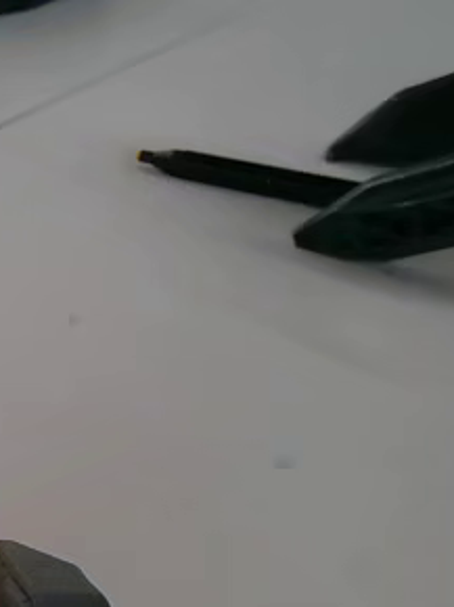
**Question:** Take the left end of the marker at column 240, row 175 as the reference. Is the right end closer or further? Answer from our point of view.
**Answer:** Closer.

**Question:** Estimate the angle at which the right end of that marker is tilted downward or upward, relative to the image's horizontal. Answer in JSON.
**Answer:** {"direction": "down", "degrees": 12}

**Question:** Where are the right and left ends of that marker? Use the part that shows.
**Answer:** column 350, row 198 and column 138, row 155

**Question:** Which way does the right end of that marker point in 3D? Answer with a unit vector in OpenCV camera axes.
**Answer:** (0.92, 0.31, -0.23)

